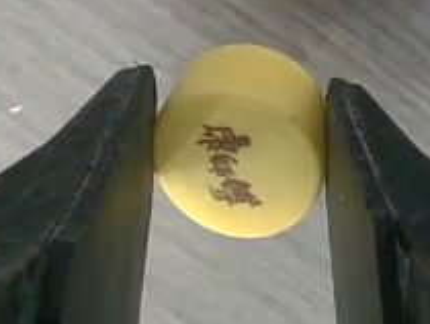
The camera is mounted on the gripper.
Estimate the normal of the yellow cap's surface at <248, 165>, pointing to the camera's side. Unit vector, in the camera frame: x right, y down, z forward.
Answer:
(-0.18, 0.62, -0.77)
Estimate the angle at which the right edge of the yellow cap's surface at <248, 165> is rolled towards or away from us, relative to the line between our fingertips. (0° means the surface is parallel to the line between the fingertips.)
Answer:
Towards by 8°
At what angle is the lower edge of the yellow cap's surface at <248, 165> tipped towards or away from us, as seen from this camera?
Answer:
Away by 39°
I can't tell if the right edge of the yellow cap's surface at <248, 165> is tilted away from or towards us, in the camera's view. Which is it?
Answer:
Towards
